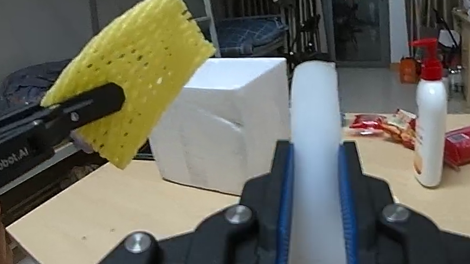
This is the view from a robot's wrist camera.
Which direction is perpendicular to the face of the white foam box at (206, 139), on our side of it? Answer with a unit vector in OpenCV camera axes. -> x=-0.46, y=0.41, z=-0.79
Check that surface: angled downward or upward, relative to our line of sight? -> down
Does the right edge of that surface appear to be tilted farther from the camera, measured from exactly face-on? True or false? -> false
